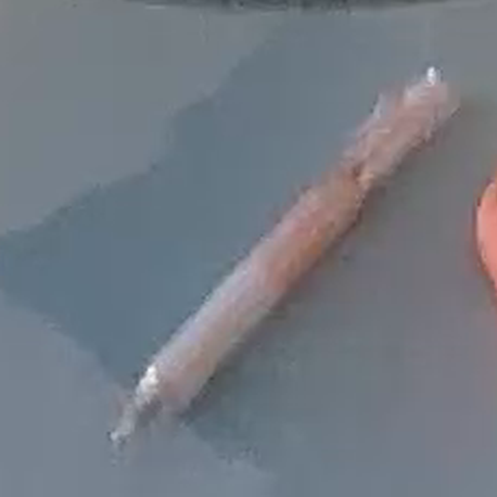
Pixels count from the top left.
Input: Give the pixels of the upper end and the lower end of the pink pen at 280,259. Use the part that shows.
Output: 445,79 and 120,445
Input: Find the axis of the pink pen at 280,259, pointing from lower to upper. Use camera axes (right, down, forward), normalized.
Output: x=0.51, y=-0.57, z=0.65
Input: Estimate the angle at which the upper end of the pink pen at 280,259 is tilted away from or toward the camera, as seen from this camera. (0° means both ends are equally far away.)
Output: 42 degrees away
